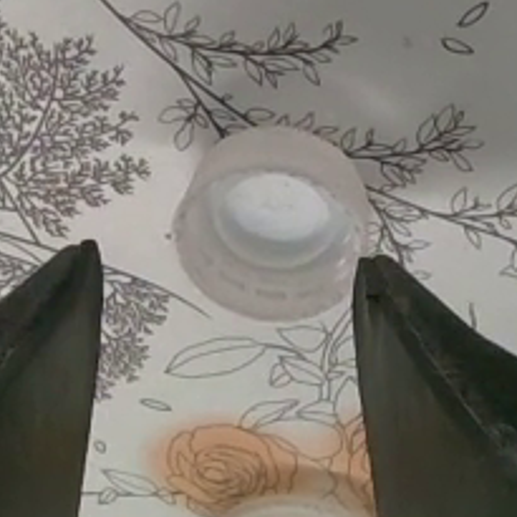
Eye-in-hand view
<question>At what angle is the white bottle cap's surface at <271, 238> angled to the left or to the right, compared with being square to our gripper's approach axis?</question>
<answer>5 deg left.</answer>
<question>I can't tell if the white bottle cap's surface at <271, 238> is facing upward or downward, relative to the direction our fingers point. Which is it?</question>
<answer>Up.</answer>
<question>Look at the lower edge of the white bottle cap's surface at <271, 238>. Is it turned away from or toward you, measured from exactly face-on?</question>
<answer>Away.</answer>
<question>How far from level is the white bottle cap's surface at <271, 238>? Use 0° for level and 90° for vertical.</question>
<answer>12 deg.</answer>
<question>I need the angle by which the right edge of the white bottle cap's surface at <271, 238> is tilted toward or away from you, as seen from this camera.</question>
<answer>3 deg toward.</answer>
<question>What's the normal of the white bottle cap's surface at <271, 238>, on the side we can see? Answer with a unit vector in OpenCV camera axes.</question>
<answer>[-0.06, 0.43, -0.90]</answer>
